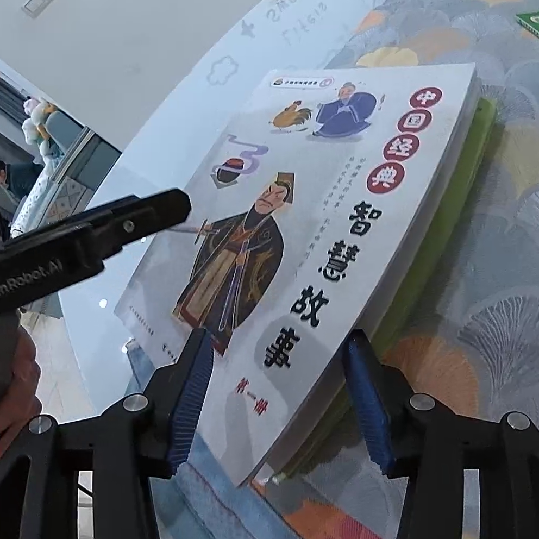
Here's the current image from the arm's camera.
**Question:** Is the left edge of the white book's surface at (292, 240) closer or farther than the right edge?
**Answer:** Farther

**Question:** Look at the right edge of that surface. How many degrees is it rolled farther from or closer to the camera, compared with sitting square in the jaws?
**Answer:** 34 deg closer

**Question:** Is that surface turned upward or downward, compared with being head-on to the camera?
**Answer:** Up

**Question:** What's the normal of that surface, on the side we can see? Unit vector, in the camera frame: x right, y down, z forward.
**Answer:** (-0.56, -0.40, -0.72)

